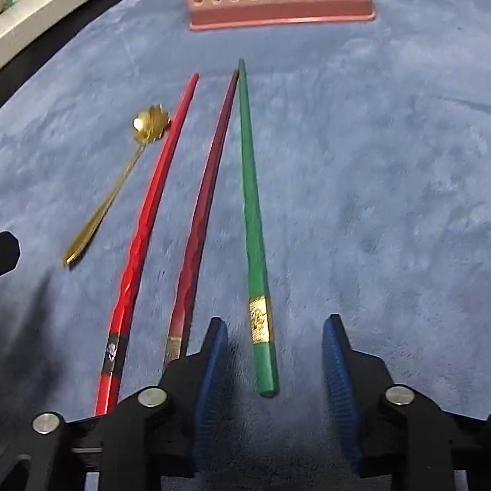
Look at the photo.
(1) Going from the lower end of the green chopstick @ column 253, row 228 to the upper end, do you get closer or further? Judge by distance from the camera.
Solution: further
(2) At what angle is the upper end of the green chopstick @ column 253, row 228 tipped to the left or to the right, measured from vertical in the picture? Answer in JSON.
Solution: {"direction": "left", "degrees": 5}
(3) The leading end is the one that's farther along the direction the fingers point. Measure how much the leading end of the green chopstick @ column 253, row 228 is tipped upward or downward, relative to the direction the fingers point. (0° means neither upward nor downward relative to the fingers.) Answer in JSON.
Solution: {"direction": "up", "degrees": 40}
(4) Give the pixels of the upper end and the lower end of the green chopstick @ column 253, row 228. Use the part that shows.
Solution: column 241, row 59 and column 269, row 397
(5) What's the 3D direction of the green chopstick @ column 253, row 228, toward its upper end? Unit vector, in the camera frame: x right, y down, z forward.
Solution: [-0.06, -0.82, 0.56]
